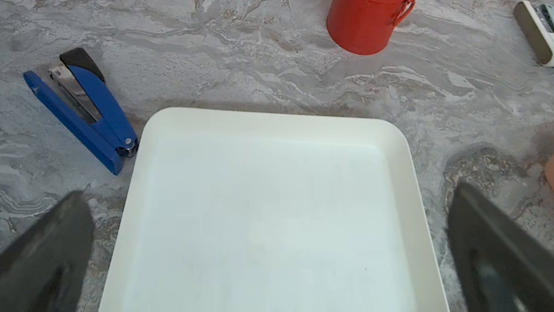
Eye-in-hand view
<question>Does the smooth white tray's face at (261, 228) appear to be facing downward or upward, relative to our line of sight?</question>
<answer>Up</answer>
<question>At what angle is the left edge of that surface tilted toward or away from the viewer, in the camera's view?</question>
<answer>4 degrees toward</answer>
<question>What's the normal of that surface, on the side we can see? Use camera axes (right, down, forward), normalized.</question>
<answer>[0.10, -0.37, -0.92]</answer>
